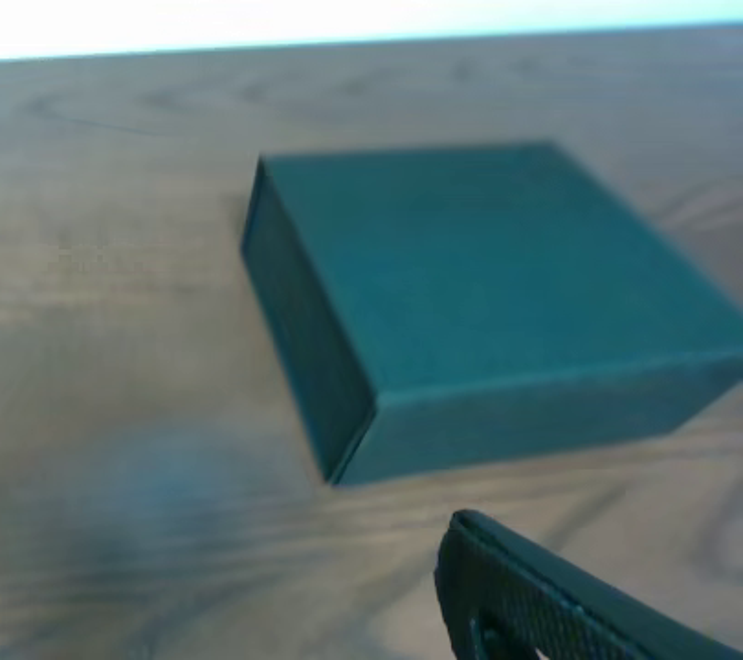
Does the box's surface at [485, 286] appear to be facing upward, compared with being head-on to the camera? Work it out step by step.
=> Normal (right, down, forward): (0.29, -0.65, -0.71)
Result: Yes.
